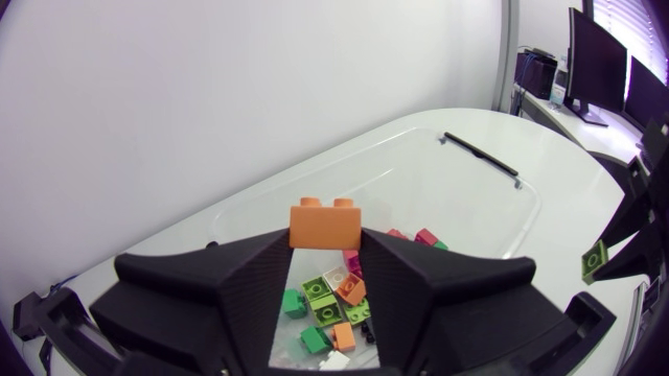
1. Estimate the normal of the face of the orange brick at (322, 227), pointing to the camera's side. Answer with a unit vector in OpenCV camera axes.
x=0.05, y=-0.15, z=-0.99
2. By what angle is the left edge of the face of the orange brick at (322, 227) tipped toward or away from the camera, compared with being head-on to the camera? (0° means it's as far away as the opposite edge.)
0°
